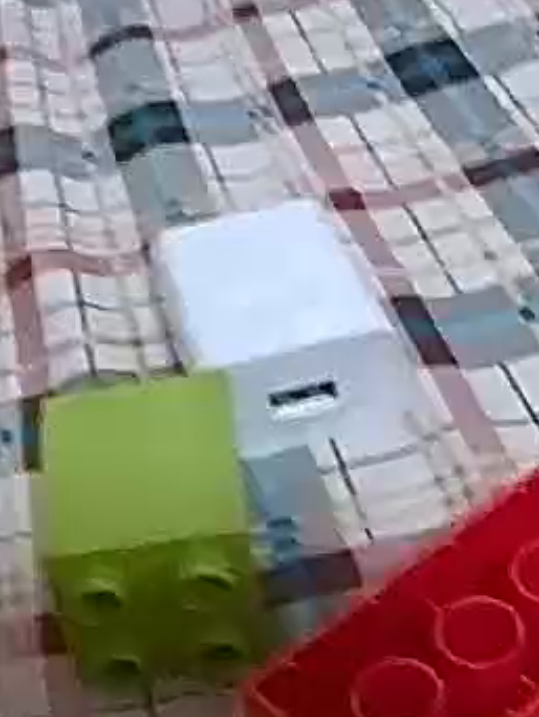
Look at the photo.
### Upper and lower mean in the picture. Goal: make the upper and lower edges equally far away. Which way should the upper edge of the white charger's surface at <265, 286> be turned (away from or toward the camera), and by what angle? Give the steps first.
Normal (right, down, forward): [-0.11, -0.79, -0.61]
Result: Turn it toward the camera by 56 deg.

